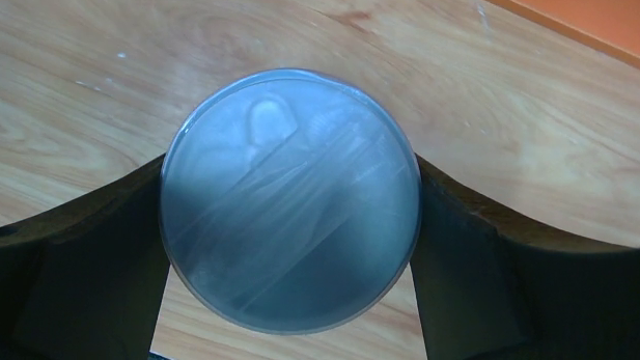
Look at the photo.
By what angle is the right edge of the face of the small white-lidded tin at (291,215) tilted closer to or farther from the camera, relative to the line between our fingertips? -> closer by 1 degree
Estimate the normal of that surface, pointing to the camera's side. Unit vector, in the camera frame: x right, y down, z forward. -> [0.01, 0.05, -1.00]
